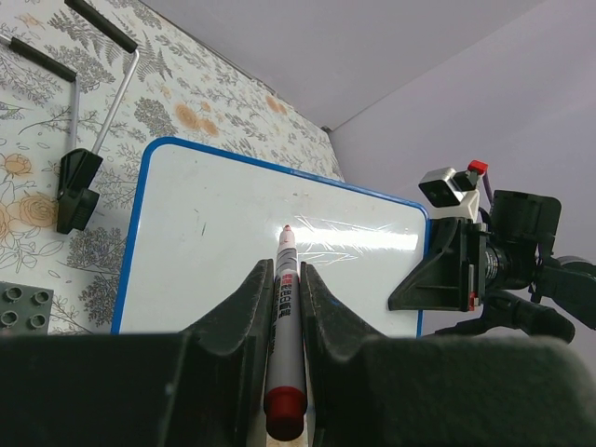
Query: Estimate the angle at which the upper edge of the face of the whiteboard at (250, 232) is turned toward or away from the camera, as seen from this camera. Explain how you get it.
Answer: Normal (right, down, forward): x=0.47, y=-0.06, z=-0.88
Result: Away by 2 degrees.
